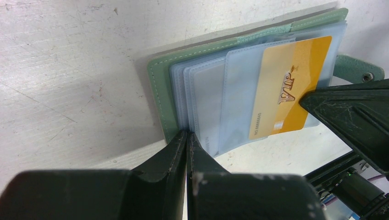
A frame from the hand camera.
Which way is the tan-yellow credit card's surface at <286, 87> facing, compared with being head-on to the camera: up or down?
Down

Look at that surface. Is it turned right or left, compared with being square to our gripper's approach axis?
Right

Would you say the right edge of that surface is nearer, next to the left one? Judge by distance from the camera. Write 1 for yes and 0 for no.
0

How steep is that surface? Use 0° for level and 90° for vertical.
10 degrees

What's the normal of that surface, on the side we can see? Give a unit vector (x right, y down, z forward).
x=0.26, y=0.56, z=-0.78

